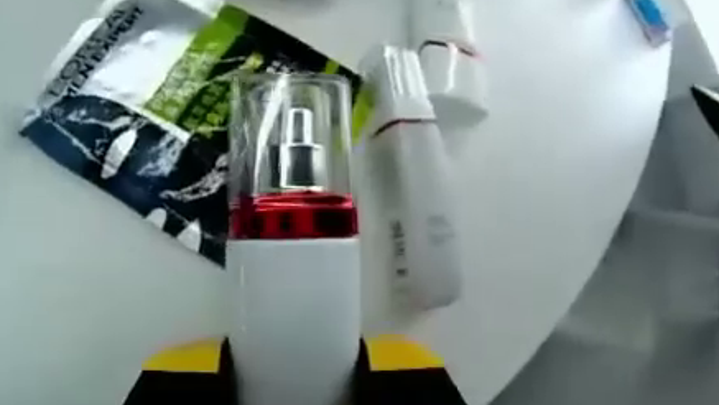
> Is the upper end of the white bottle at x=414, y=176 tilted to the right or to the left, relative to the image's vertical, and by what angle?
10° to the left
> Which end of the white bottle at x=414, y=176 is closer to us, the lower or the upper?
The lower end
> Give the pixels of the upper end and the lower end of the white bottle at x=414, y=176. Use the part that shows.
x=384, y=46 and x=431, y=309
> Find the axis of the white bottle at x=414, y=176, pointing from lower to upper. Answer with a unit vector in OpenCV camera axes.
x=-0.14, y=-0.98, z=0.15
